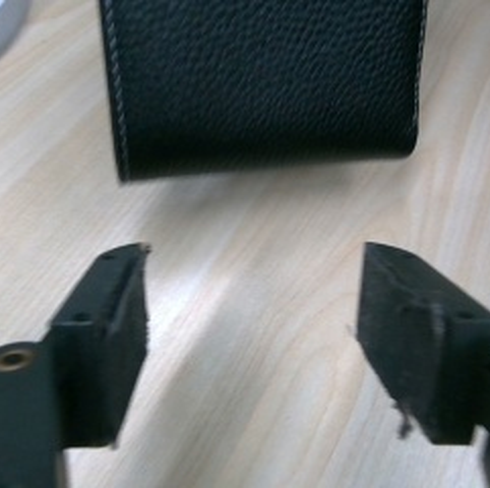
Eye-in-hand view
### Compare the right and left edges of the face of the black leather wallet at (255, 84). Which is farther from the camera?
Right

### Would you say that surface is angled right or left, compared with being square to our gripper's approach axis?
Right

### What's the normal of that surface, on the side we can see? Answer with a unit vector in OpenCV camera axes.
[0.26, 0.25, -0.93]

